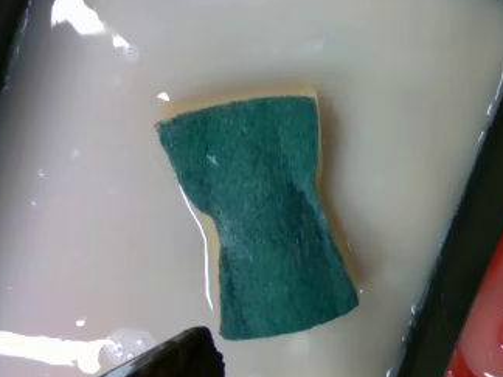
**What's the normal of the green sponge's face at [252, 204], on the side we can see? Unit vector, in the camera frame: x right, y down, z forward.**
(-0.05, 0.19, -0.98)

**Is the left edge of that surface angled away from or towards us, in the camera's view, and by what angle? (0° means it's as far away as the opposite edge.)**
Away by 3 degrees.

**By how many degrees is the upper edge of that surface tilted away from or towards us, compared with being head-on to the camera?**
Towards by 13 degrees.

